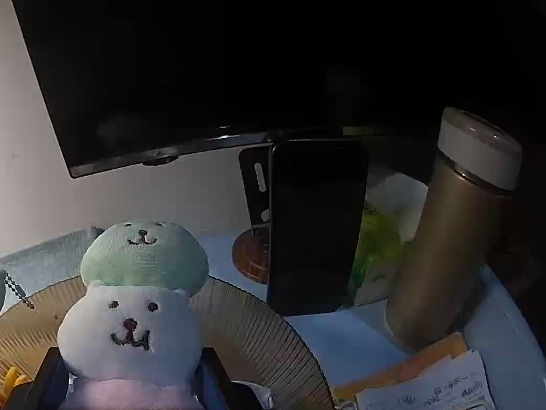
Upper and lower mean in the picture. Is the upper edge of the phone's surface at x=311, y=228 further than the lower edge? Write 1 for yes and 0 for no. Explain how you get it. Normal (right, down, forward): [0.19, 0.44, -0.88]
Result: 0
